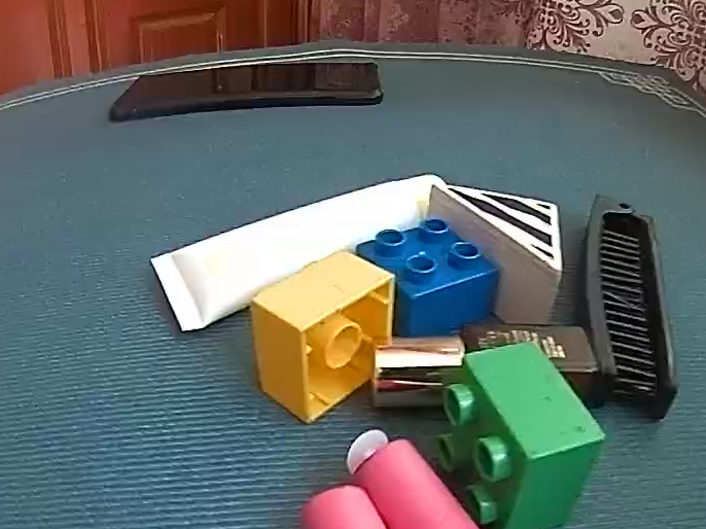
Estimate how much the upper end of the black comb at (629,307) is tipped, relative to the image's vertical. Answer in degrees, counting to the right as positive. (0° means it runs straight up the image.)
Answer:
-7
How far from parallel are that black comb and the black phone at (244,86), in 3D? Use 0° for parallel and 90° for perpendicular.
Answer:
75 deg
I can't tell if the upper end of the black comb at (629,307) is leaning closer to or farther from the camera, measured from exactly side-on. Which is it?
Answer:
Farther
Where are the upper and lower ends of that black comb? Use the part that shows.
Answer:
(612,195) and (641,420)
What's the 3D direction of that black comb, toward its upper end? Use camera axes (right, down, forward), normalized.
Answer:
x=0.23, y=-0.58, z=0.78
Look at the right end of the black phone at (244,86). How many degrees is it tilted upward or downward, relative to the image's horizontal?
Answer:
4 deg up
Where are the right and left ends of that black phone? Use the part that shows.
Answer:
(381,84) and (108,101)
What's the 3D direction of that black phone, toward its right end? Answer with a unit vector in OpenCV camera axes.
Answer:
x=1.00, y=0.00, z=0.03
